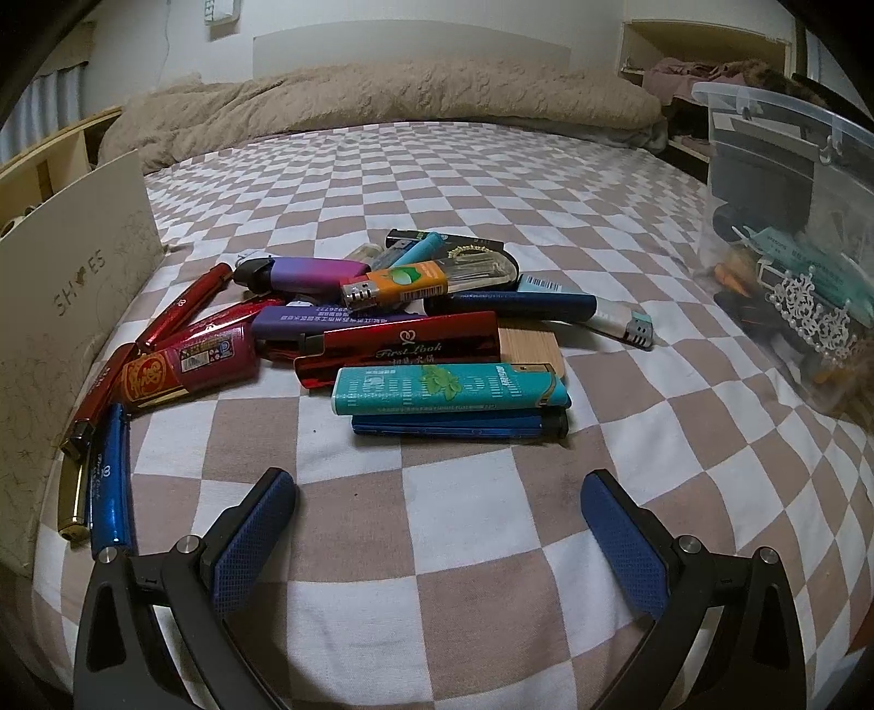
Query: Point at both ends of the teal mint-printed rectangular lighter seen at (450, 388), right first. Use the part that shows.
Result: (569, 385) and (332, 390)
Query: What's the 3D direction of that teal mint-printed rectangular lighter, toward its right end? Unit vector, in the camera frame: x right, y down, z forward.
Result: x=1.00, y=-0.01, z=0.06
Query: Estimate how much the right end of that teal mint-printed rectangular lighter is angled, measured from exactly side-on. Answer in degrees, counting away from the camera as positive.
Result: 7
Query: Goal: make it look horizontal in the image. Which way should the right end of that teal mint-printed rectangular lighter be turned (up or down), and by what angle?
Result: turn it 1° down
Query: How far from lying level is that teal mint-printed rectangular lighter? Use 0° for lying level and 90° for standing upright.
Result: 1°
